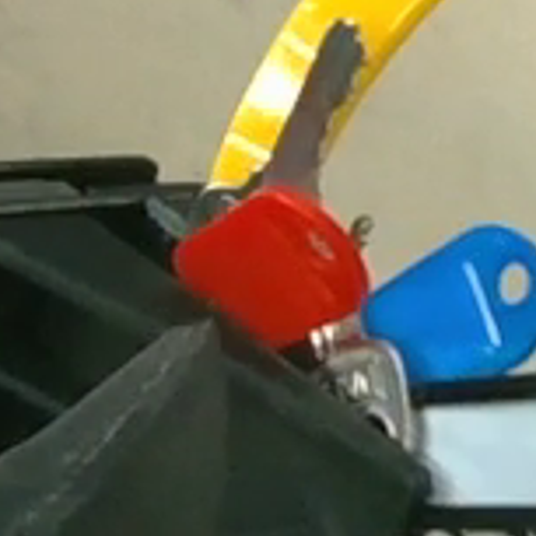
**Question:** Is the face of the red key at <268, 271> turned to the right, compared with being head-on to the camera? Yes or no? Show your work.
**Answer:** Normal (right, down, forward): [-0.66, 0.44, -0.60]
Result: No.

